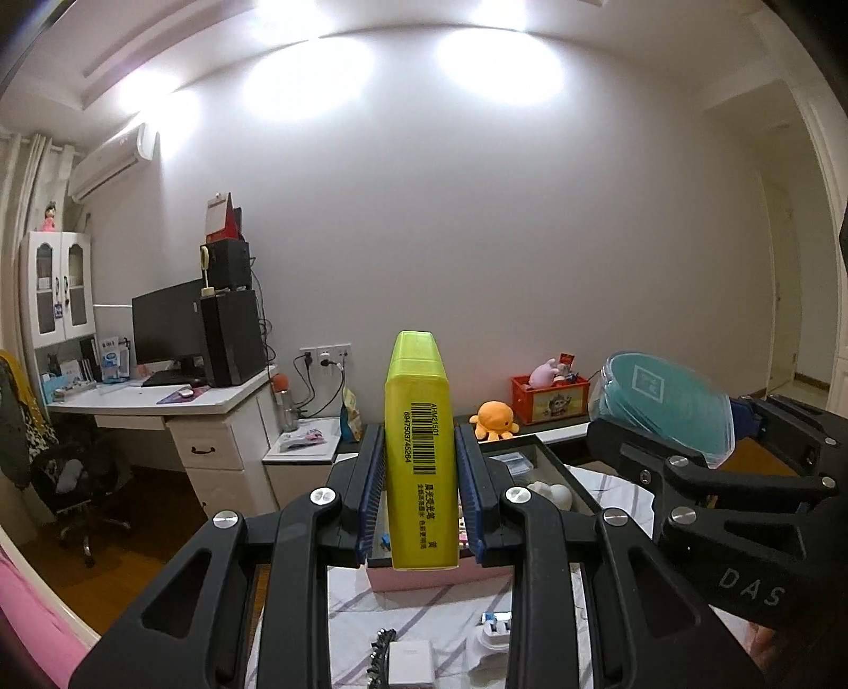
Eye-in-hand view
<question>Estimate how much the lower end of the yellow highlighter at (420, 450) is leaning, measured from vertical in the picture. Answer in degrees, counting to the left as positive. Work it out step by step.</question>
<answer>Ends: lower (426, 569); upper (415, 330)
Result: -3</answer>
